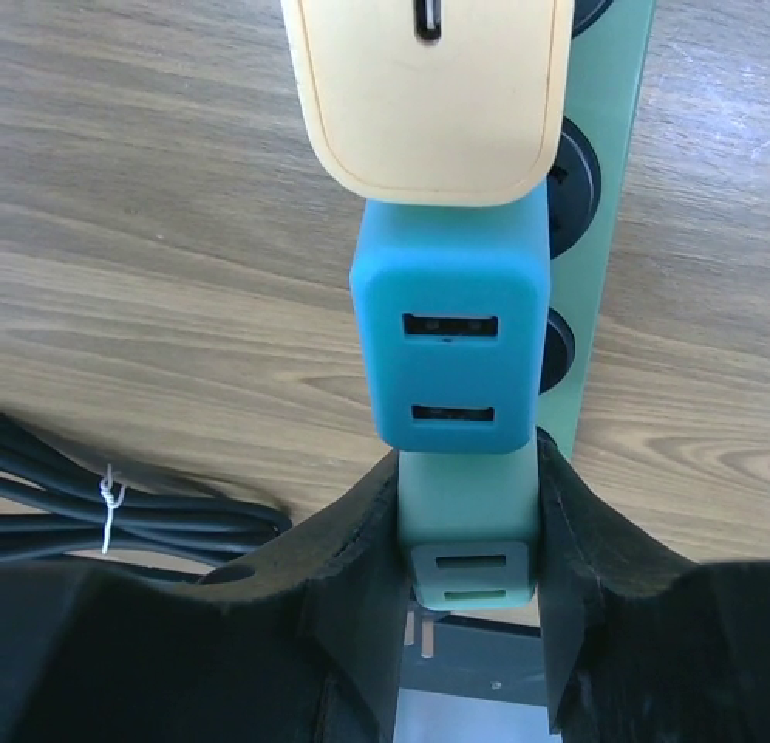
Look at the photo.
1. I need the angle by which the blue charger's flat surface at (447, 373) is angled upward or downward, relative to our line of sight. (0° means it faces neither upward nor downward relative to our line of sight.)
47 degrees down
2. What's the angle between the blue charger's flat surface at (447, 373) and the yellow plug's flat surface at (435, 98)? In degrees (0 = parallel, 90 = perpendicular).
1 degree
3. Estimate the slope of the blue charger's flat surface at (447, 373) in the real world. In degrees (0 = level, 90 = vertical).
3 degrees
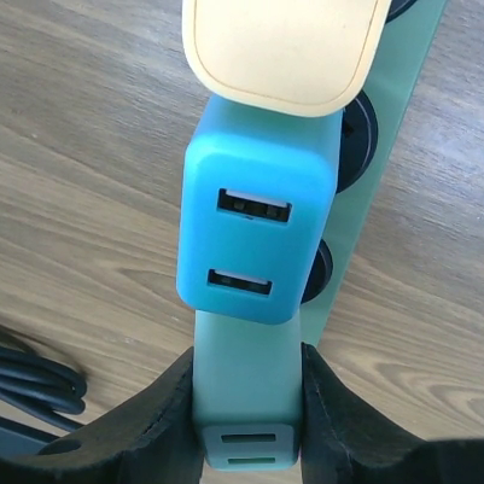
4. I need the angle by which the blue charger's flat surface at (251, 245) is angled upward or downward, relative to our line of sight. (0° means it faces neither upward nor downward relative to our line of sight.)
39 degrees down
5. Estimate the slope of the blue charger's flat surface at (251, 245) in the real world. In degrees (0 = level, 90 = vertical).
4 degrees
